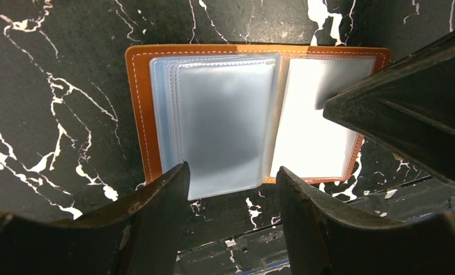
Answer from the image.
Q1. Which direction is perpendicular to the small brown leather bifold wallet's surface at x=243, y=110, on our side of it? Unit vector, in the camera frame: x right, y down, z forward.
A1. [0.23, 0.47, -0.85]

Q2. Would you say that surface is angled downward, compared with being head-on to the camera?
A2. Yes.

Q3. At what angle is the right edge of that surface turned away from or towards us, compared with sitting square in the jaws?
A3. 15° away.

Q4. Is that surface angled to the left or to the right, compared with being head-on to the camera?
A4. Right.

